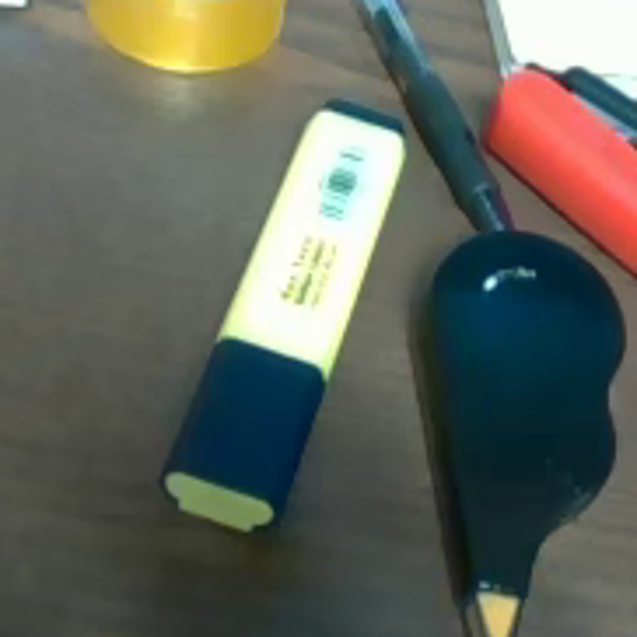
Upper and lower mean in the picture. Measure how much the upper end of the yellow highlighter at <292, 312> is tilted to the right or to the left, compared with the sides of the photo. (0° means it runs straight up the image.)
To the right by 20 deg
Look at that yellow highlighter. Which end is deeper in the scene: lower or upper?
The upper end
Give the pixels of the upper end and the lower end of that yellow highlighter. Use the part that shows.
<367, 108> and <215, 521>
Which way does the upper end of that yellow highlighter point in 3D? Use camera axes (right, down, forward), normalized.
[0.26, -0.76, 0.59]
